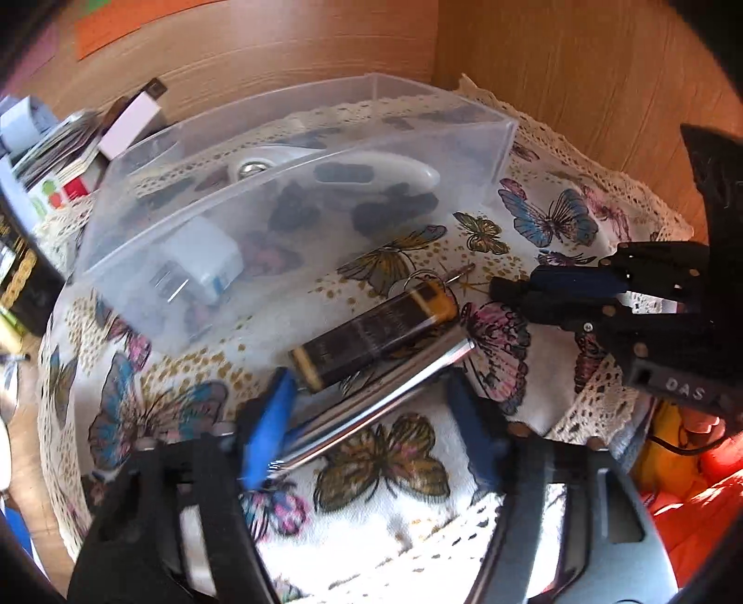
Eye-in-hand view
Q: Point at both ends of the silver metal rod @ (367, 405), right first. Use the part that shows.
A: (465, 331) and (264, 470)
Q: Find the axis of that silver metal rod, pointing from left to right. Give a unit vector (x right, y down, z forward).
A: (0.81, -0.51, 0.28)
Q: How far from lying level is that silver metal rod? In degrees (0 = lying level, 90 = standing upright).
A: 6 degrees
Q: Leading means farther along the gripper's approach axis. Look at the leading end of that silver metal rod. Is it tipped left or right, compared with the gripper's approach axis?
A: right
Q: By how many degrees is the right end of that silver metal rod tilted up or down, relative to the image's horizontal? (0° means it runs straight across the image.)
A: 34 degrees up
